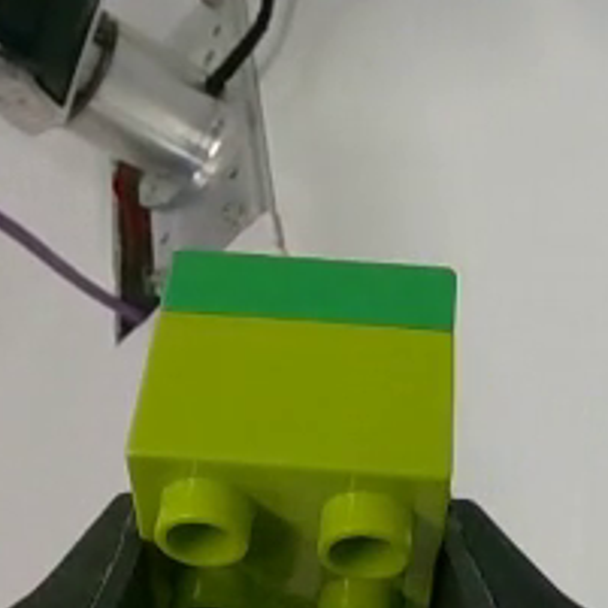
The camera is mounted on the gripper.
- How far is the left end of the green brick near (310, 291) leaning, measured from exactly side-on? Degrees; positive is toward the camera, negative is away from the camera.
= -4
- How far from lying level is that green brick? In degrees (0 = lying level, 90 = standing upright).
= 46°
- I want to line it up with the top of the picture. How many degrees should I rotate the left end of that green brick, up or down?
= turn it 4° down
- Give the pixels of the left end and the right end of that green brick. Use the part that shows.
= (165, 280) and (455, 302)
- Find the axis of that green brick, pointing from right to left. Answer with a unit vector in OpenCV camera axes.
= [-0.99, -0.08, 0.07]
